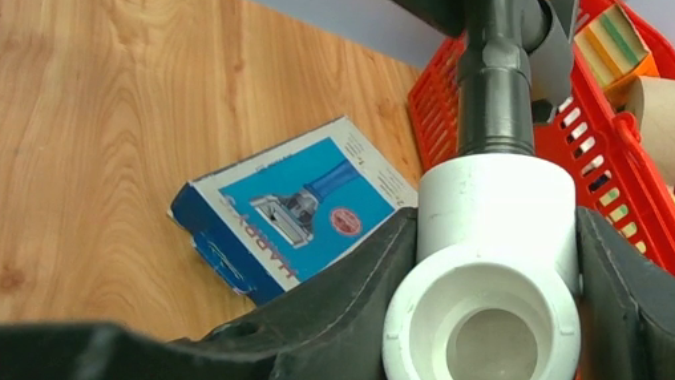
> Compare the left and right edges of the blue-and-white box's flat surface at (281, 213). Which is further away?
The right edge.
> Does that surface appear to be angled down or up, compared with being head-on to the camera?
Up.
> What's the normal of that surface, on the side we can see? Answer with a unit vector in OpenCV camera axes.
[0.52, -0.56, -0.65]
